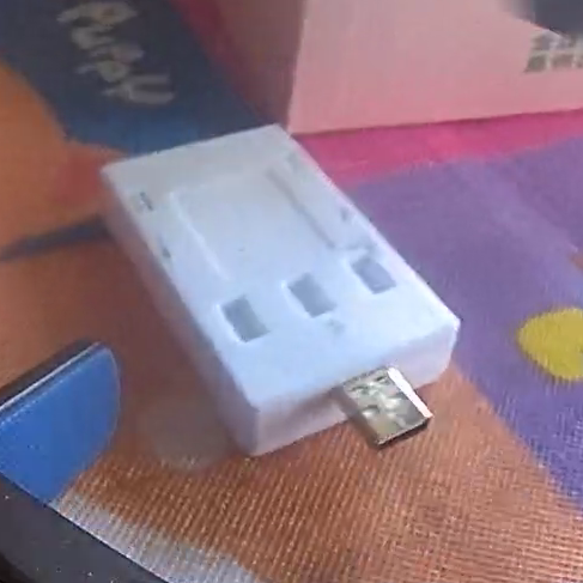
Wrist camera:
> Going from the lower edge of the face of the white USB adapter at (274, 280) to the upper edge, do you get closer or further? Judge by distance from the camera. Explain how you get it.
Normal (right, down, forward): (0.08, -0.70, -0.71)
Result: Further
